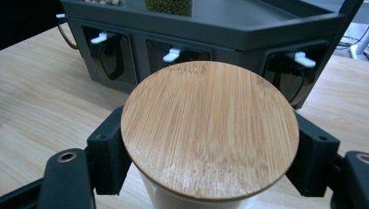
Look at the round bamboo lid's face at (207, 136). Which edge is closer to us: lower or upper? The lower edge
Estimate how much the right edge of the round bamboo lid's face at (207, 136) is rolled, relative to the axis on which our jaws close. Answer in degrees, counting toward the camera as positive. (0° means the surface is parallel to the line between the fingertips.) 1
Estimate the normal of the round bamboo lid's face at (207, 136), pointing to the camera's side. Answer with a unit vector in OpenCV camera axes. x=0.00, y=-0.69, z=-0.73
